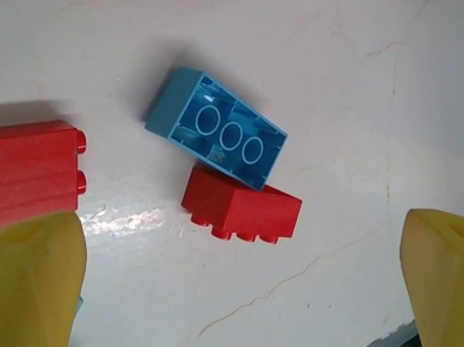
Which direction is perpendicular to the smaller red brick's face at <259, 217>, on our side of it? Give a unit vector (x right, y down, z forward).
(0.64, 0.26, -0.72)
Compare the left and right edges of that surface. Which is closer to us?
The left edge
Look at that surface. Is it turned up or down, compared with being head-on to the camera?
Down
